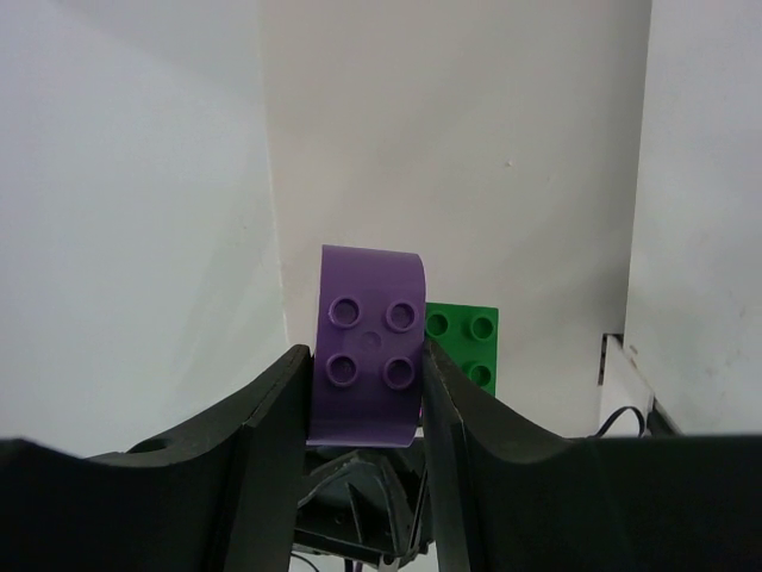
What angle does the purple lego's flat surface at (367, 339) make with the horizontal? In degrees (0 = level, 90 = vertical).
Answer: 79°
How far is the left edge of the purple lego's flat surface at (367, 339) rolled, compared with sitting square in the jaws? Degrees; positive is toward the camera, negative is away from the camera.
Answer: 1
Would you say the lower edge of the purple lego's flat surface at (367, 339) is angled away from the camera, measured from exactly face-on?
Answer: No
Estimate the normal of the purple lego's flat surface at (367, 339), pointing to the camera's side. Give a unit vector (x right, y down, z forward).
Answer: (0.01, -0.33, -0.94)
